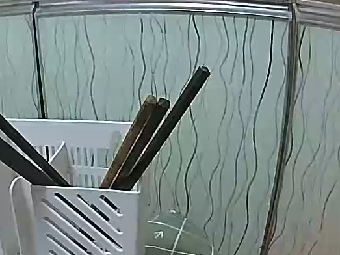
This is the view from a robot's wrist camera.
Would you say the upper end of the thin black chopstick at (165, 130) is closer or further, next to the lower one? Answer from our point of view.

Closer

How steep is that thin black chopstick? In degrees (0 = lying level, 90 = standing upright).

61°

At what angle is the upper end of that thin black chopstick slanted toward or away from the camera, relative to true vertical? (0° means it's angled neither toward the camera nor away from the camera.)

Toward by 6°

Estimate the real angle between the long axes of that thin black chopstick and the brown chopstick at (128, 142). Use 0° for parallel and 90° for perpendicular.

21°

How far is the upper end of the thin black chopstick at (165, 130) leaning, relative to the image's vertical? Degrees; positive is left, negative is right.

-34

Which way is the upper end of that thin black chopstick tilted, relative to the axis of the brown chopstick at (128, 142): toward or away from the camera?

Away

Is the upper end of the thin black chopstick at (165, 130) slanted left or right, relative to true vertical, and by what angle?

Right by 29°

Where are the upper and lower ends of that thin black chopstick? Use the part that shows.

(206, 67) and (122, 192)

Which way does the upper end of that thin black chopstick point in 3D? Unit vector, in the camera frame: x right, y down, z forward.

x=0.52, y=-0.76, z=-0.38

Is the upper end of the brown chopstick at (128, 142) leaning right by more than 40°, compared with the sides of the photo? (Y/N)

N

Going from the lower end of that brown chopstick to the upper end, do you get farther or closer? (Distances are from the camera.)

Closer

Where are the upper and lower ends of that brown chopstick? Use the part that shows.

(153, 95) and (102, 189)

